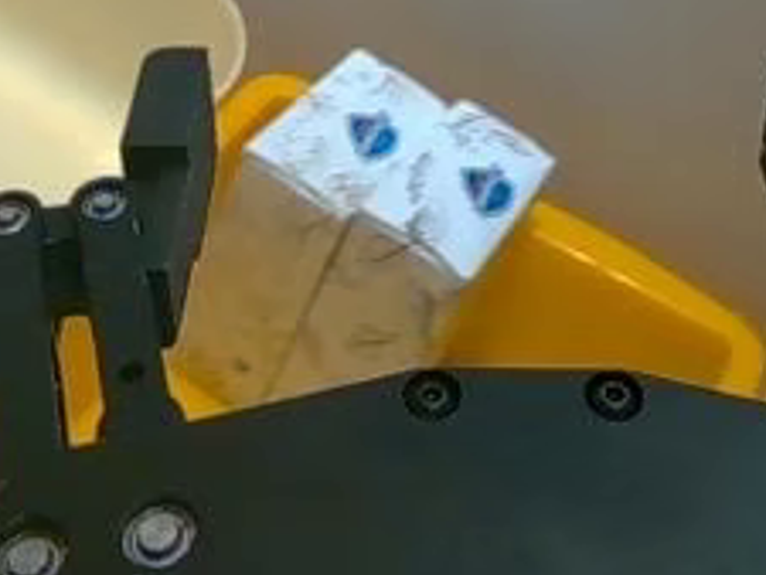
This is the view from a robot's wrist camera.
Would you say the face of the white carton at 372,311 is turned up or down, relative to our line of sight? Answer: down
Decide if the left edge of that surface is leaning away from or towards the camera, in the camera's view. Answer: away
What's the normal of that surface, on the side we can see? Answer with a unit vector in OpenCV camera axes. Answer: (-0.45, 0.59, -0.67)
